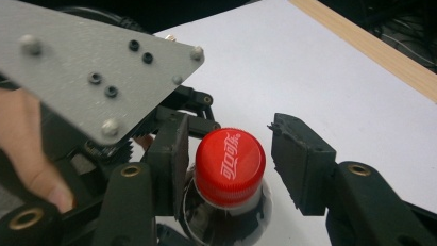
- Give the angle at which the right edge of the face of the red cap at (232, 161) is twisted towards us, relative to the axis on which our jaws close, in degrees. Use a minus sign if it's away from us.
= -3
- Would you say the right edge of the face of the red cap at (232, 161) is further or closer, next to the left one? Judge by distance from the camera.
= Further.
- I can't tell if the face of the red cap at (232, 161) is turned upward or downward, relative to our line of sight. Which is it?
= Up.
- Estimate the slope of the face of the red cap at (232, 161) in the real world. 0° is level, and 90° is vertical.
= 7°.
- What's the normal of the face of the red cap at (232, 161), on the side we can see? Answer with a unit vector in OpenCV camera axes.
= [0.08, -0.48, -0.87]
